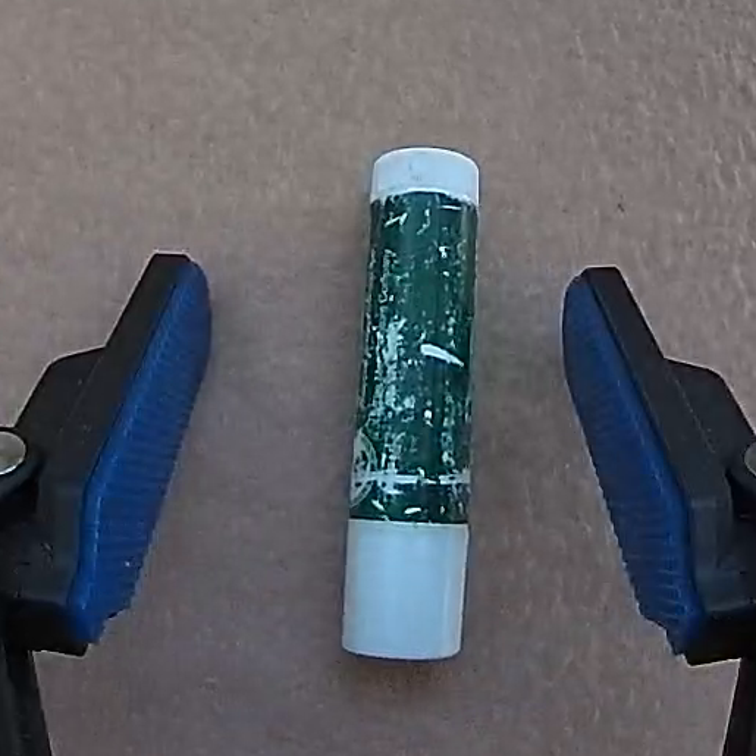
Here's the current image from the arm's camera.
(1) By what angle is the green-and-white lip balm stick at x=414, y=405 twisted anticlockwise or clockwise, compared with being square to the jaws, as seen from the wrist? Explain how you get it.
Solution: Ends: upper x=428, y=148; lower x=397, y=658
Axis, lower to upper (right, down, forward): (0.07, -0.99, 0.10)
Fingers: (0.00, -0.60, 0.80)
Result: 5 degrees clockwise.
